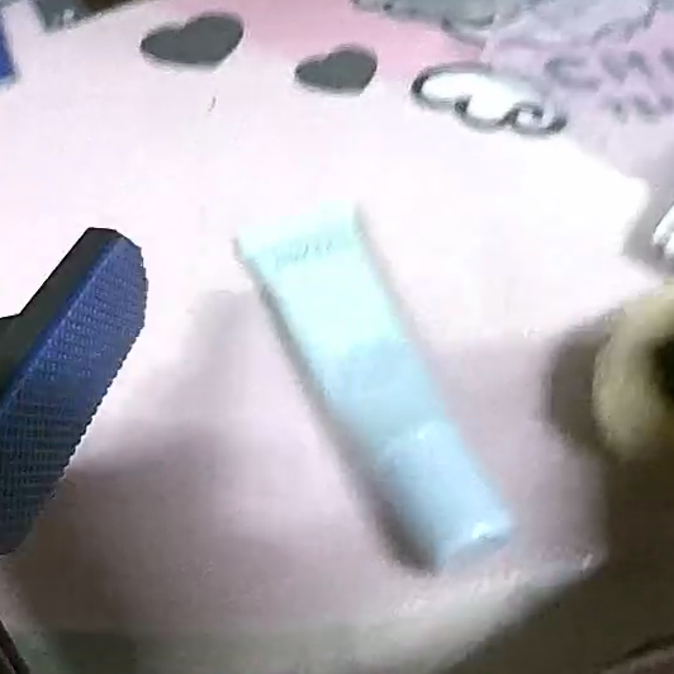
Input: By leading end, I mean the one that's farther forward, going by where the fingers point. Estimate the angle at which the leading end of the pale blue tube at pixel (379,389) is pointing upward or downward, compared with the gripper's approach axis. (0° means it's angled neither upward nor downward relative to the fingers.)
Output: 14° up.
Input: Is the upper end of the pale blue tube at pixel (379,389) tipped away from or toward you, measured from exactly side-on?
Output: Away.
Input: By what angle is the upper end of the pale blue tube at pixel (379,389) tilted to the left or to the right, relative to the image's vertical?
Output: 28° left.
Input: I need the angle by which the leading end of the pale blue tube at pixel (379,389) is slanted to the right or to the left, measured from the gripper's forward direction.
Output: 26° left.
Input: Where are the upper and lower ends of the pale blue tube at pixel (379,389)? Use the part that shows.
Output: (291,211) and (474,560)
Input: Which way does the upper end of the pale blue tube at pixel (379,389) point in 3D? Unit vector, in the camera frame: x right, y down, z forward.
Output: x=-0.34, y=-0.73, z=0.60
